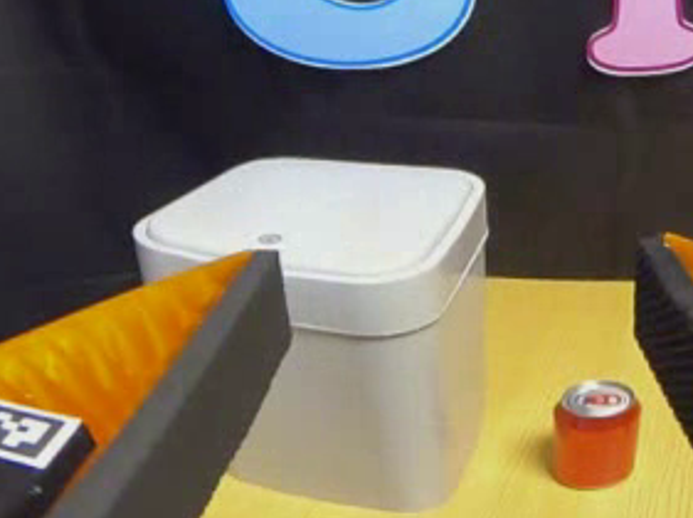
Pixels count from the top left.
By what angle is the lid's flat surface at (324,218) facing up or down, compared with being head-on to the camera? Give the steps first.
Normal (right, down, forward): x=-0.07, y=-0.88, z=-0.47
Result: 65 deg up
